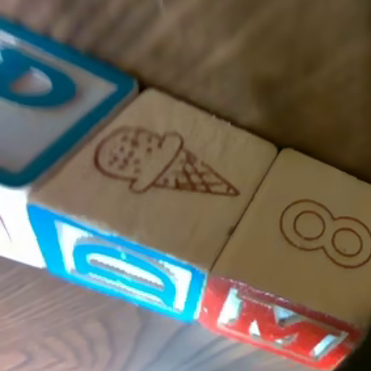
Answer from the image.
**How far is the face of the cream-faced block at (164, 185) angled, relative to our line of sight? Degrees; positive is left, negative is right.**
4

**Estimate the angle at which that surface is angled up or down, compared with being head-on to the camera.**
Up by 24°

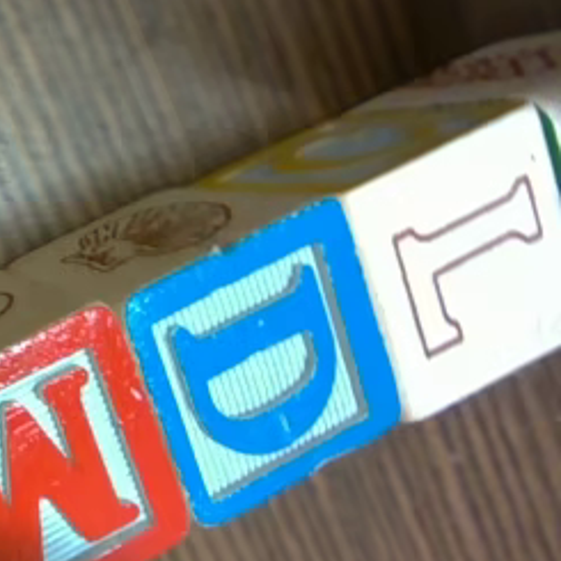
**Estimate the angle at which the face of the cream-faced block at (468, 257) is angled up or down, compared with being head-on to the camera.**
Down by 7°

